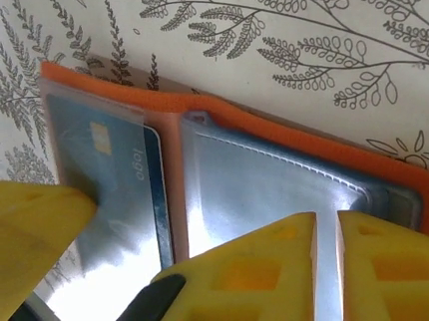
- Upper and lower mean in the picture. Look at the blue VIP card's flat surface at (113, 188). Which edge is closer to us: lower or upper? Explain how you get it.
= Normal (right, down, forward): (-0.65, 0.46, -0.60)
Result: Upper
